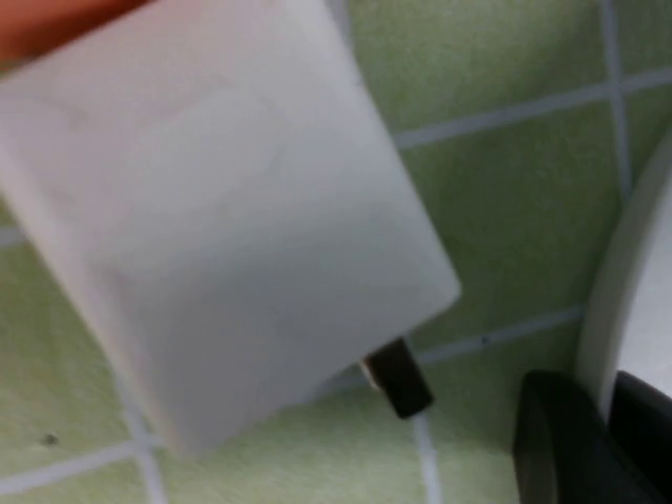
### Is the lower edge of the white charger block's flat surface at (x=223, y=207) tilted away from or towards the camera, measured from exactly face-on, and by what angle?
away by 2 degrees

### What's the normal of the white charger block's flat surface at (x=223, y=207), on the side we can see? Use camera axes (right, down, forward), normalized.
x=0.23, y=0.11, z=-0.97

